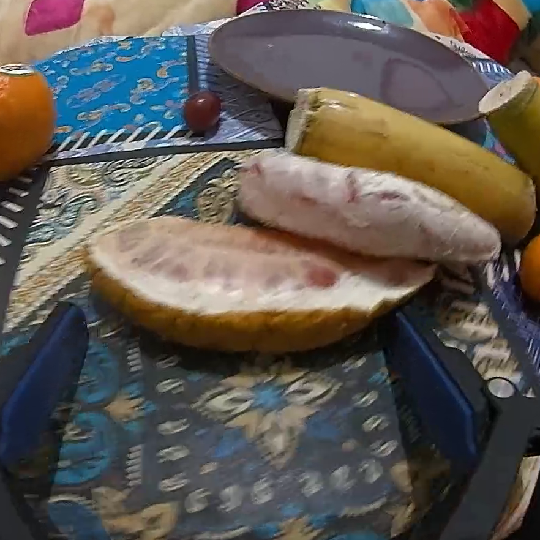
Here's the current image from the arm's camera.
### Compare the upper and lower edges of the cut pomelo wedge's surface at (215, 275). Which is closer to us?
the lower edge

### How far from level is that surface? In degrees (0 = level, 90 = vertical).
3 degrees

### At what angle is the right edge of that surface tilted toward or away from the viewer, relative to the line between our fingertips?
0 degrees

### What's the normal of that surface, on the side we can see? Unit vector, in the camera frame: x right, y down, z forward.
(0.08, -0.63, -0.78)

